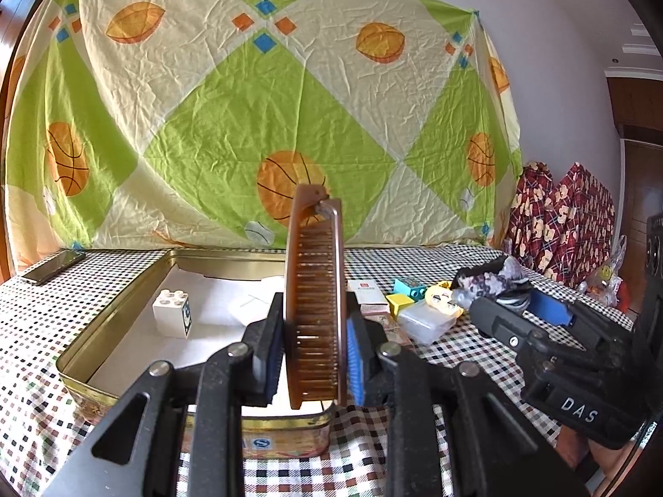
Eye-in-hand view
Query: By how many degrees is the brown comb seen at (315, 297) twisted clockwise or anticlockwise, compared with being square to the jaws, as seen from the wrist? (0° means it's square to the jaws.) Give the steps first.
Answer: Ends: upper (314, 183); lower (317, 409)
Axis, lower to upper (right, down, forward): (-0.03, -0.97, 0.25)
Fingers: (-0.07, -0.32, 0.95)
Result: 1 degree anticlockwise
